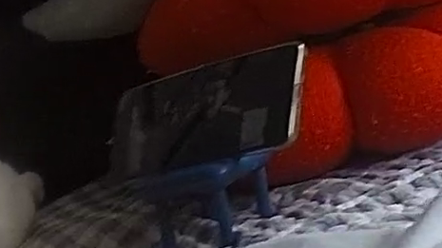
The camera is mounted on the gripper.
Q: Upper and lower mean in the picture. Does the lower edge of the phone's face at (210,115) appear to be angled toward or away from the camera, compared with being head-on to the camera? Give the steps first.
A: Normal (right, down, forward): [-0.59, -0.27, -0.76]
Result: toward
